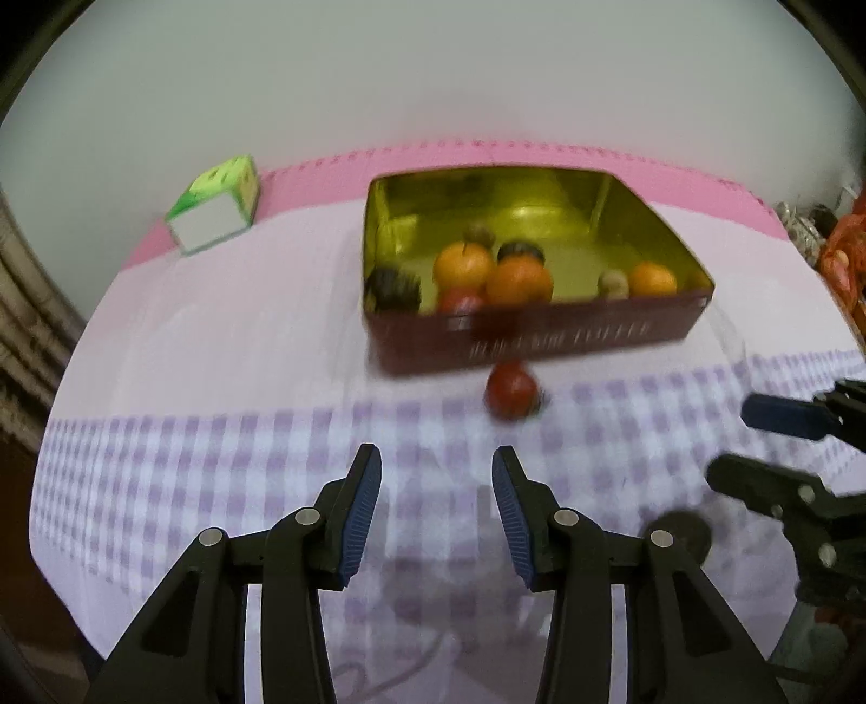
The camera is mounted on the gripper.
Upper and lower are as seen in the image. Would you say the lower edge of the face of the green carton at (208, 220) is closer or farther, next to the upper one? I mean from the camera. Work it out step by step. Normal (right, down, forward): [0.32, 0.74, -0.59]
Result: Farther.
